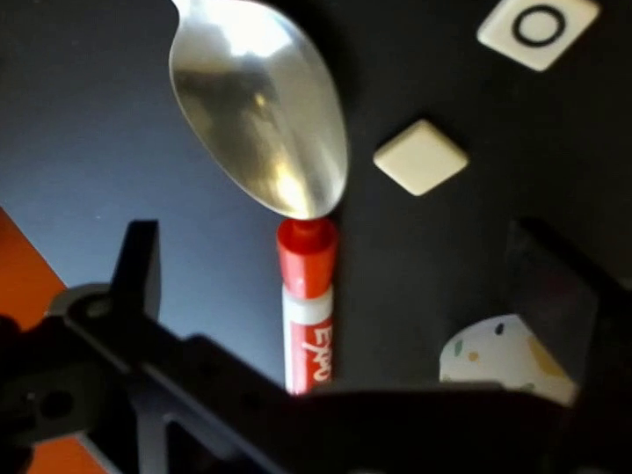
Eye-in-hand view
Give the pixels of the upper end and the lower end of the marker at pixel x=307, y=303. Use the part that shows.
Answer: x=306, y=218 and x=309, y=394
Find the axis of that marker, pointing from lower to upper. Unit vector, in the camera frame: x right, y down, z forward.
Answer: [0.00, -0.71, -0.71]
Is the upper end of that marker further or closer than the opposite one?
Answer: closer
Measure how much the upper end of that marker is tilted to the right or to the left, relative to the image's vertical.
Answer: 1° left
